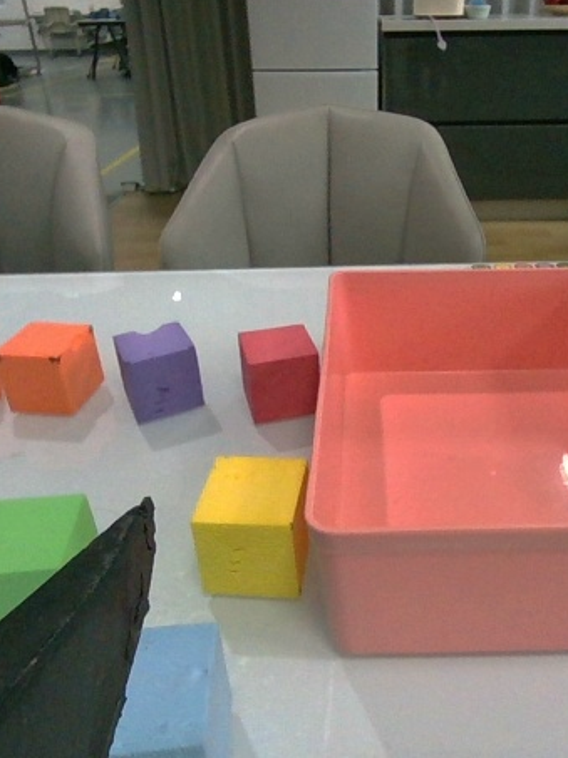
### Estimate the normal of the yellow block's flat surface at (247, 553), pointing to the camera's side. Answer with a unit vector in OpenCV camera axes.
(-0.18, 0.51, -0.84)

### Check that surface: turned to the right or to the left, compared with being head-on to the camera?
Left

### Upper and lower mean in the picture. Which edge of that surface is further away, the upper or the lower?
Lower

